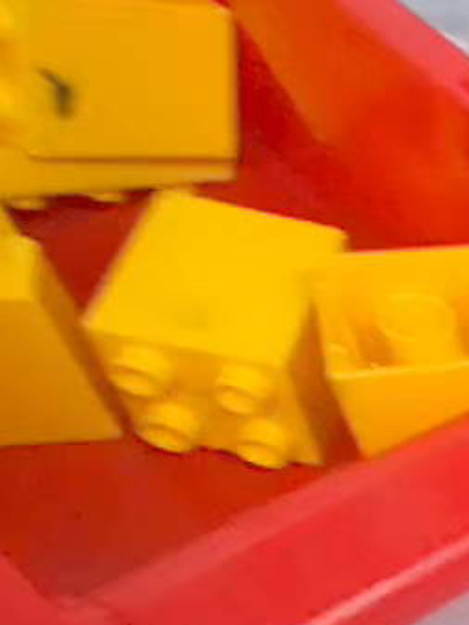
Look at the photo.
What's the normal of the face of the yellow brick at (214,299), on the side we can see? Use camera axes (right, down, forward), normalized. x=-0.18, y=-0.68, z=-0.71
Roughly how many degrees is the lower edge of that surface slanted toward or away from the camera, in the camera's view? 44 degrees toward
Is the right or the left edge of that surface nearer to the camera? Right
